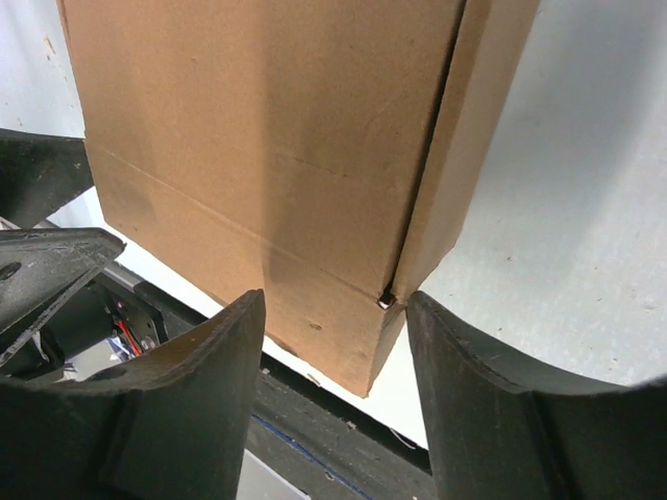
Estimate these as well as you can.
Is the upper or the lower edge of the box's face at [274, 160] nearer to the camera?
the upper edge
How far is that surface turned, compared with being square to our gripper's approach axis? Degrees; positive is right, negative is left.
-40
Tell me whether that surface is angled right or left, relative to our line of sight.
left
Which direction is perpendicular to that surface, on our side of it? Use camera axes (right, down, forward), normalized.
x=-0.63, y=0.38, z=-0.68
